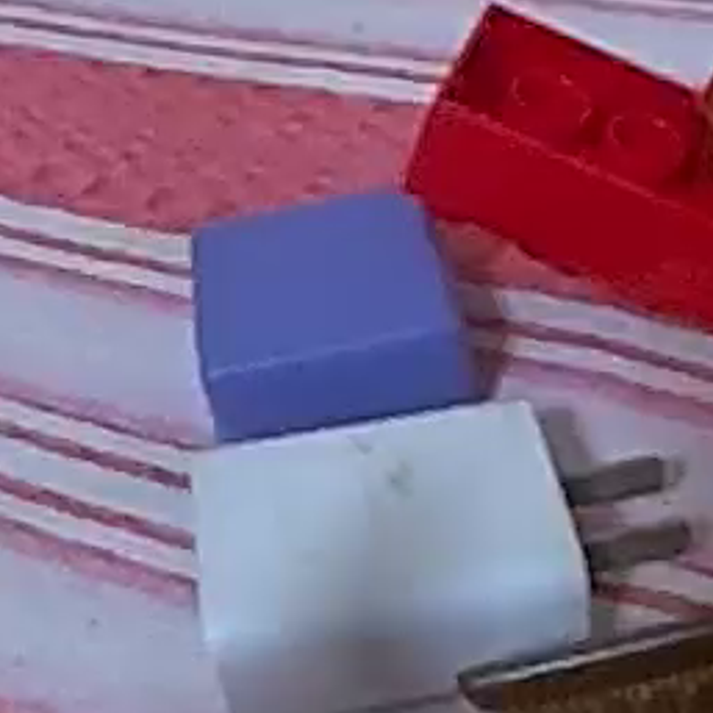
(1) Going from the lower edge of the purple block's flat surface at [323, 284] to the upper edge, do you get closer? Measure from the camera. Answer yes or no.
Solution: no
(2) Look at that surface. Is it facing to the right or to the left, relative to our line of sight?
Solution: left
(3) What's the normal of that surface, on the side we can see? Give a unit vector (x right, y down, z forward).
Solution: (-0.21, -0.72, -0.66)
